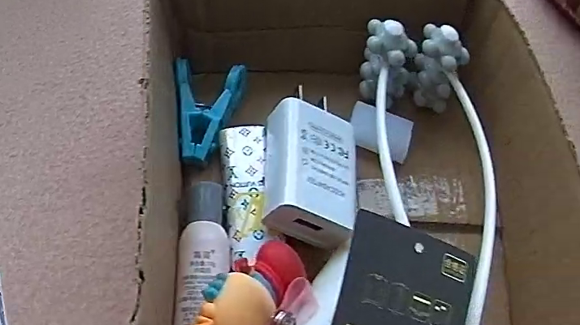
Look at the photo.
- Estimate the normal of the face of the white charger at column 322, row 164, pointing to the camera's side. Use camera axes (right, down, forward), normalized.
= x=0.48, y=-0.42, z=-0.77
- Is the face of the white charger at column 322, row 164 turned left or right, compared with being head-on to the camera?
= right
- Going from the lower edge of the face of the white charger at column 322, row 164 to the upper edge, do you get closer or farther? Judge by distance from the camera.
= farther
